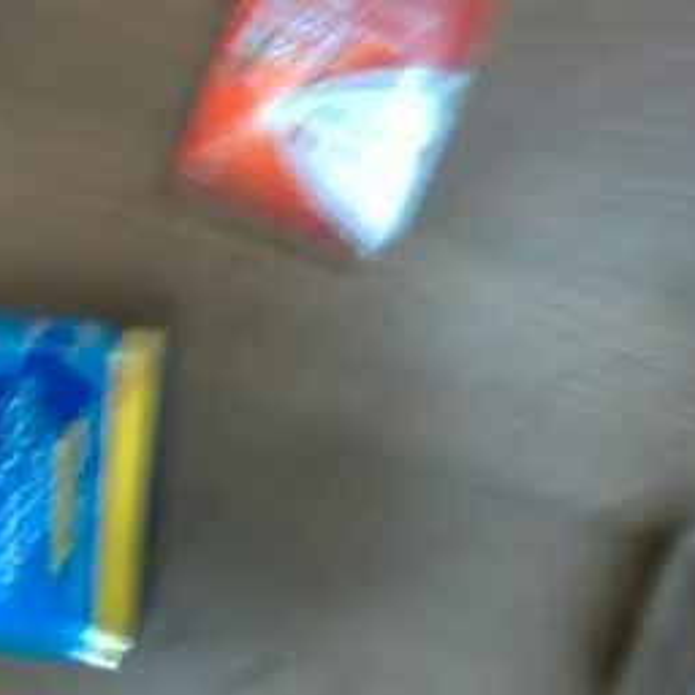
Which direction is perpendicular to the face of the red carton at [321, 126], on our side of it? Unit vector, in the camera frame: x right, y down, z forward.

[0.02, 0.07, -1.00]

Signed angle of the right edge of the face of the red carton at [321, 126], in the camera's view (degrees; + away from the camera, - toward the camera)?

0

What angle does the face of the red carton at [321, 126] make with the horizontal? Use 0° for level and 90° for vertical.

3 degrees

